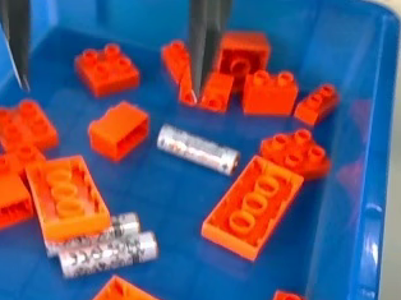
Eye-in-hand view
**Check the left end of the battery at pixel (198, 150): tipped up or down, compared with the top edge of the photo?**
up

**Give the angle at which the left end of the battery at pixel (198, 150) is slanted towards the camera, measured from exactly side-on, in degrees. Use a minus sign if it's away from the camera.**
-11

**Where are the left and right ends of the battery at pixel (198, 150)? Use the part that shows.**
(158, 135) and (237, 165)

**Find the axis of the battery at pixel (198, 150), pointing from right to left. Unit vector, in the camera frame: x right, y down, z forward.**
(-0.92, -0.35, 0.19)

